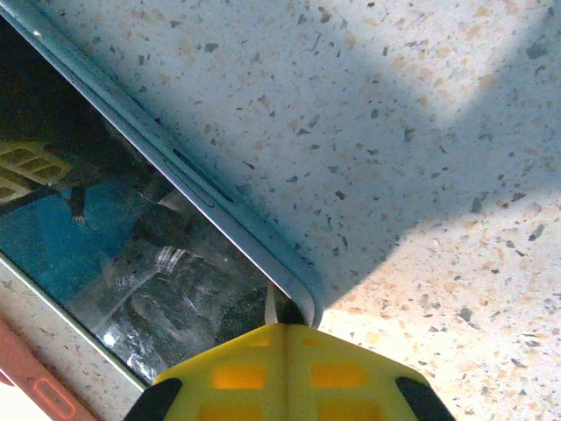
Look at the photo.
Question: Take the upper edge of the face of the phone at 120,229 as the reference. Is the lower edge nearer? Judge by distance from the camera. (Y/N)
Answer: N

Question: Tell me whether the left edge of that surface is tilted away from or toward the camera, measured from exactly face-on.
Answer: Away from the camera.

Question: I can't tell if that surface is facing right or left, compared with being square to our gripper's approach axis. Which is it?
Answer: Left.

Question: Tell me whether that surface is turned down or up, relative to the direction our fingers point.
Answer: Up.

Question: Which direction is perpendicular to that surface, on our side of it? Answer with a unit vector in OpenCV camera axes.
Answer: [-0.22, 0.27, -0.94]

